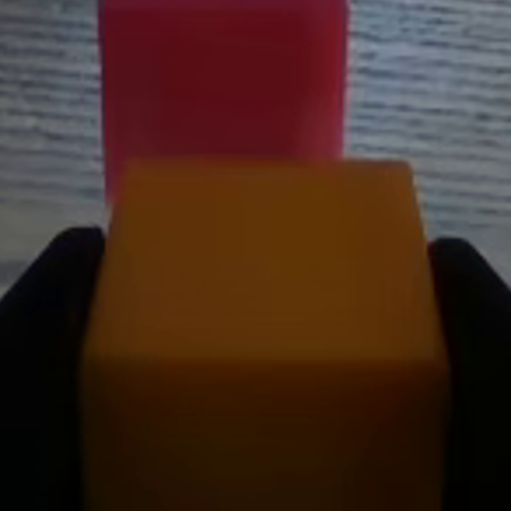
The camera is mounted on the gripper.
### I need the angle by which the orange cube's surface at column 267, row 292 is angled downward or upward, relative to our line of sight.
Up by 49°

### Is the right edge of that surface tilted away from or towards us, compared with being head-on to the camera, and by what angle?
Away by 1°

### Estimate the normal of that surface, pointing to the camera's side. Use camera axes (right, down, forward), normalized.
[0.00, -0.77, -0.63]

